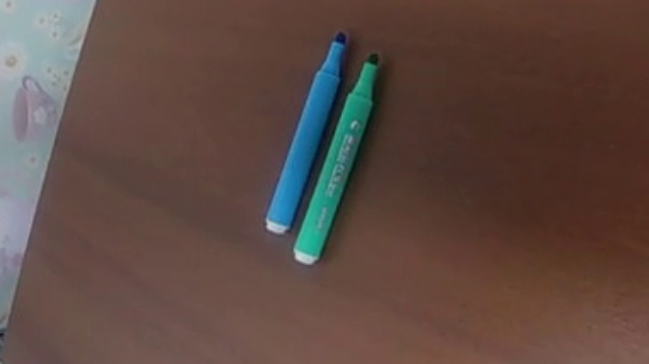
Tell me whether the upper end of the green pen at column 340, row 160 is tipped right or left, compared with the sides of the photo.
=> right
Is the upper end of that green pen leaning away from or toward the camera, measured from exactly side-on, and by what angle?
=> 2 degrees toward
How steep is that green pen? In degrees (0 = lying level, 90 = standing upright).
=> 0 degrees
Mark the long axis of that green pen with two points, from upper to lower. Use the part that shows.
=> column 374, row 56 and column 303, row 264
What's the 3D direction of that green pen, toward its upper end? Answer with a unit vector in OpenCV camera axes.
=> [0.32, -0.94, -0.06]
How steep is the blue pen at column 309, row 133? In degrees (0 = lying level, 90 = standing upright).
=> 1 degree
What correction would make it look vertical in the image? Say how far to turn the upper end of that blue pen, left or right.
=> turn it 19 degrees left
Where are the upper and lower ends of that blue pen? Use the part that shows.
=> column 343, row 33 and column 274, row 232
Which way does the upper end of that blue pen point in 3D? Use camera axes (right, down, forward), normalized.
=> [0.33, -0.94, -0.04]
